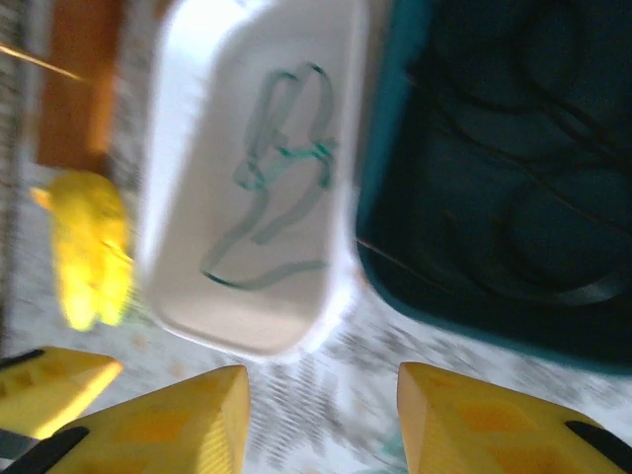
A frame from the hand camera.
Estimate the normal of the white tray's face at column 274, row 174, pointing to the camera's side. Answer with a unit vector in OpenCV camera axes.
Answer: [-0.49, -0.03, -0.87]
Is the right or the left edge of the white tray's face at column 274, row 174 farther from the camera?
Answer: left
